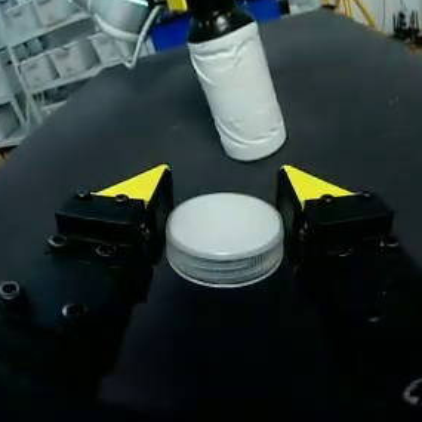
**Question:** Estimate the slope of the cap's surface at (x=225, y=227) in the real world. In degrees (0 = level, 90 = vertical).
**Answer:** 14 degrees

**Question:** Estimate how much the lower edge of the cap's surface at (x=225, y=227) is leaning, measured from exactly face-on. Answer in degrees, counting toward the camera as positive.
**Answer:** 47

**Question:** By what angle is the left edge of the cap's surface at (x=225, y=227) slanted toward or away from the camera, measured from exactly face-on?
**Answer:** 3 degrees away from the camera

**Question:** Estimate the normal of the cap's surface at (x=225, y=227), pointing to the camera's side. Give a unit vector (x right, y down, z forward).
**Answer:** [-0.05, -0.76, -0.64]

